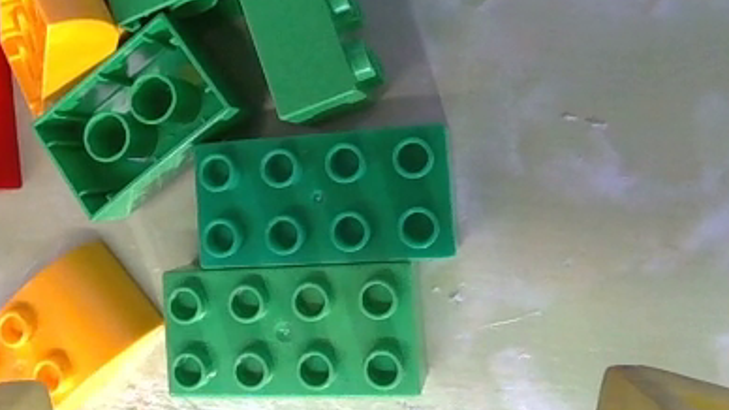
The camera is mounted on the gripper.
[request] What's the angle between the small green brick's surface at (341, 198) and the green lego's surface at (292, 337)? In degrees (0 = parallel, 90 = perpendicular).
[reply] 1 degree
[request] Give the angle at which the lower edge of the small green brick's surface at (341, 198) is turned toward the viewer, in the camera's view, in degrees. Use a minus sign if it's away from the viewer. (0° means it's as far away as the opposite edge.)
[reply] -3
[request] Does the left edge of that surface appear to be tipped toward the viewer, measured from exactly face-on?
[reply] No
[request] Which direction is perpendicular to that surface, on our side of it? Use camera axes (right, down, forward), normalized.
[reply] x=-0.15, y=0.06, z=-0.99
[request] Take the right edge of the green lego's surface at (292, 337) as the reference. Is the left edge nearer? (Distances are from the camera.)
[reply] No
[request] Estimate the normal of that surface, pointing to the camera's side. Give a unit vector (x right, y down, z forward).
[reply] x=-0.16, y=0.04, z=-0.99
